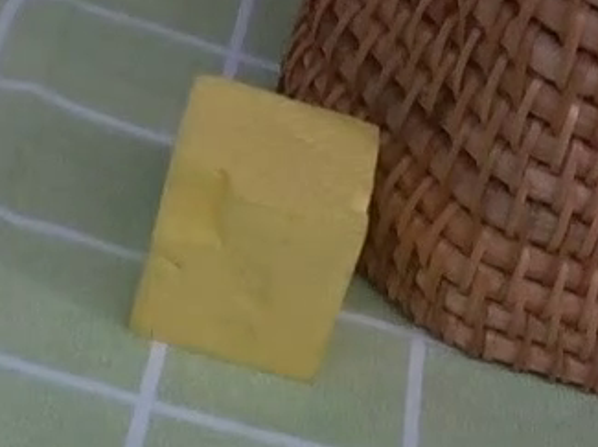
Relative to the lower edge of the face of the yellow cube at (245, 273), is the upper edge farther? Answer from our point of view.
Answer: Nope.
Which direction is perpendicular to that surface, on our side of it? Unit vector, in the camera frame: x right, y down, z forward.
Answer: (-0.09, 0.55, -0.83)
